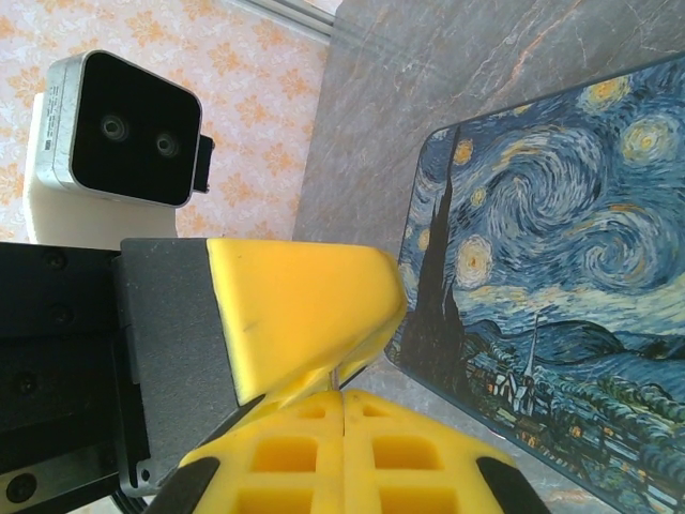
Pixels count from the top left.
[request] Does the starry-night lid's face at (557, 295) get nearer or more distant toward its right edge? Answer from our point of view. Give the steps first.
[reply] Normal (right, down, forward): [-0.90, -0.17, -0.40]
Result: Nearer
